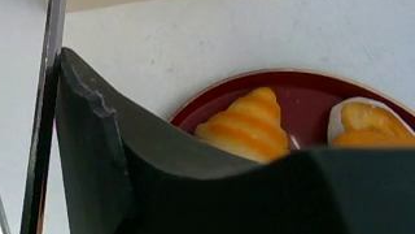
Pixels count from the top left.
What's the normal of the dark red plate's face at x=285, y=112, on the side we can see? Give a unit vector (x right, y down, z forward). x=0.23, y=-0.17, z=-0.96
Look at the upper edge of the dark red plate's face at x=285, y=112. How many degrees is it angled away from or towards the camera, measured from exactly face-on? 12 deg away
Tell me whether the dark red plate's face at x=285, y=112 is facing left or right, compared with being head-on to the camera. right
